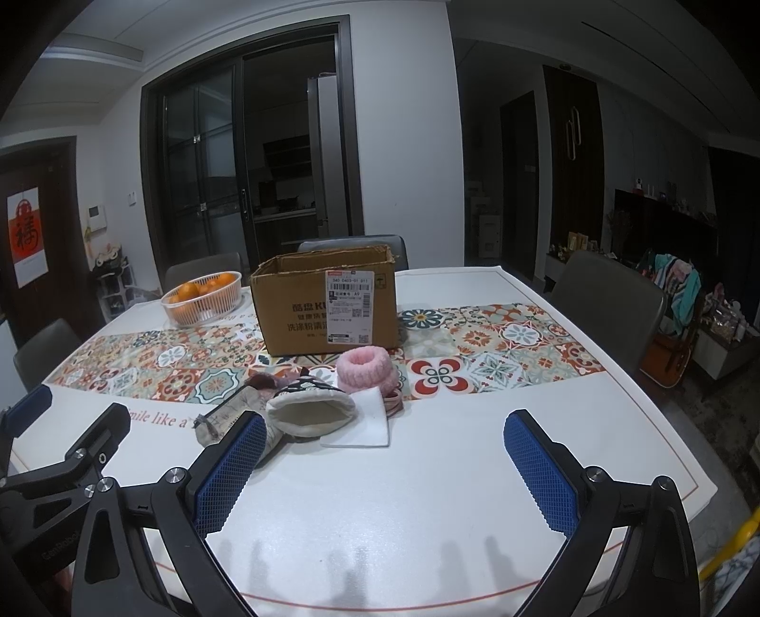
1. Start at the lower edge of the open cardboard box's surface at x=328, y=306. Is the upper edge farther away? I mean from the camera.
No
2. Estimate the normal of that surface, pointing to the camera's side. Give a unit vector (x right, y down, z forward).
(0.02, 0.40, -0.91)
